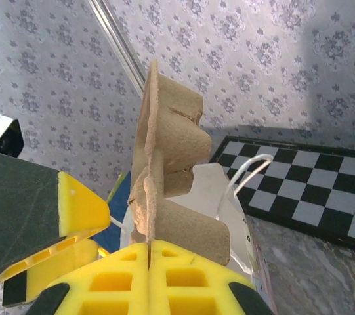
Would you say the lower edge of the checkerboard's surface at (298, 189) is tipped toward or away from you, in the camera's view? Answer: toward
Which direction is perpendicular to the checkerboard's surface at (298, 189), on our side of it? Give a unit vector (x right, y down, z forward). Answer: x=-0.38, y=-0.67, z=-0.64
